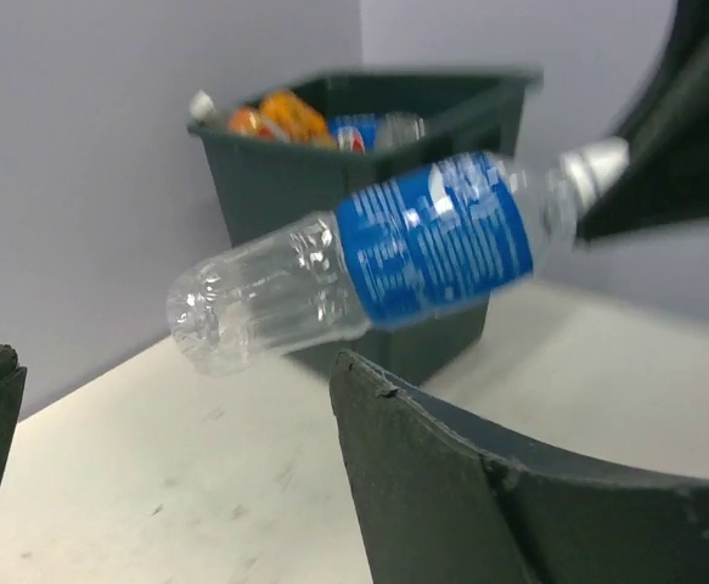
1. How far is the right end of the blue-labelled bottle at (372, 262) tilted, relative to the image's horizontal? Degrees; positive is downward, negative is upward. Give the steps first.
Ends: right (637, 172); left (170, 330)
Result: -19
